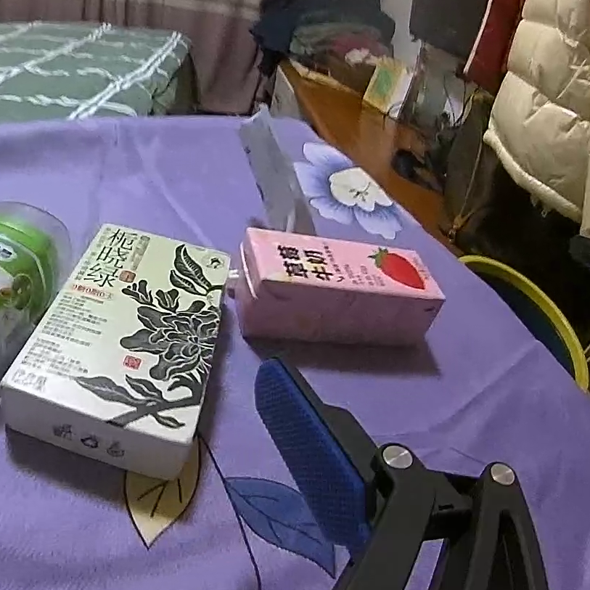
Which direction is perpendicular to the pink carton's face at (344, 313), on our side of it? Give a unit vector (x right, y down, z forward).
(0.24, 0.62, -0.75)

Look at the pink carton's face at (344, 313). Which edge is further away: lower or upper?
Lower.

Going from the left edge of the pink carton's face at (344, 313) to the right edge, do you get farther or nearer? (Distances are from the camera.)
Farther.

